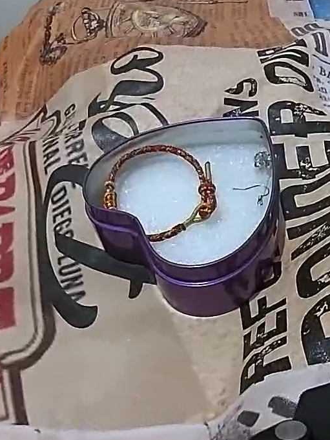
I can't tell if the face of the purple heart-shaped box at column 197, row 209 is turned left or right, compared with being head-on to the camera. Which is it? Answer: left
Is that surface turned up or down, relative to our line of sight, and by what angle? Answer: 45 deg up
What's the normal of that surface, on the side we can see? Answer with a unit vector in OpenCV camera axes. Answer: [-0.25, -0.67, -0.70]
